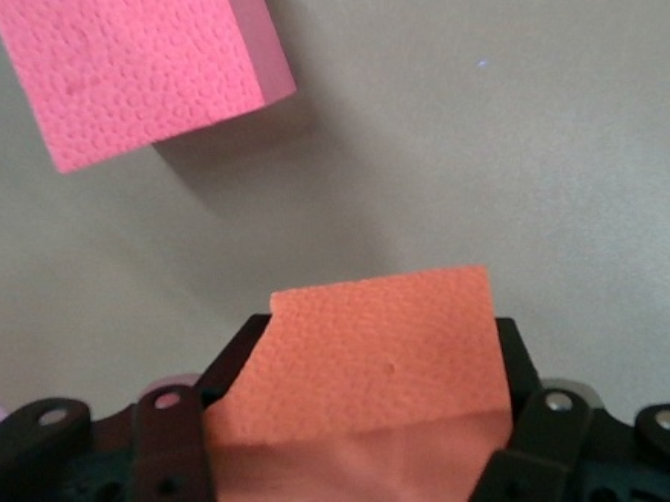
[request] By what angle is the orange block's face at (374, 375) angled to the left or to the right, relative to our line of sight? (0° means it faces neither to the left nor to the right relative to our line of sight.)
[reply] To the left by 5 degrees.
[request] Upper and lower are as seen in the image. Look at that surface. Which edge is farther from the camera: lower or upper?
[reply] The upper edge.
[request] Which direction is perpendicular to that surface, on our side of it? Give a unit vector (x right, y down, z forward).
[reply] x=-0.09, y=-0.84, z=-0.54
